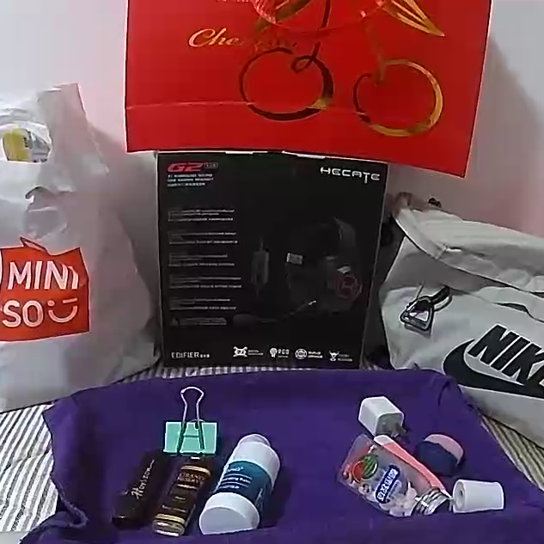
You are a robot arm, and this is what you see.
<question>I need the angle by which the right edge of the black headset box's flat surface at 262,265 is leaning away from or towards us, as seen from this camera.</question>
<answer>3° away from us</answer>
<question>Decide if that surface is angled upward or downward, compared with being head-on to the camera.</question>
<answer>downward</answer>
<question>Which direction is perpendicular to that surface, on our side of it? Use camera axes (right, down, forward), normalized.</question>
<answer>[0.07, 0.27, -0.96]</answer>
